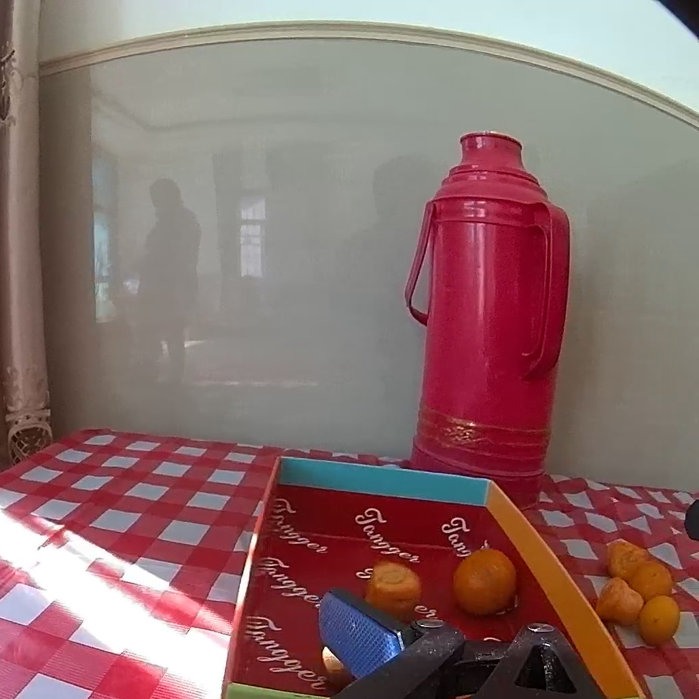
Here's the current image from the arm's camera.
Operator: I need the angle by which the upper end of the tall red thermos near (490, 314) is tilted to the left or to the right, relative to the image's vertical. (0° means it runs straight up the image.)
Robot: 3 degrees to the right
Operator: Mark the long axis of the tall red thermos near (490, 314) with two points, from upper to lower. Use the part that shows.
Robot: (484, 131) and (466, 496)
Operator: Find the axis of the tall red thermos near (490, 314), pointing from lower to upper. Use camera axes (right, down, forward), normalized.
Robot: (0.07, -0.99, -0.09)
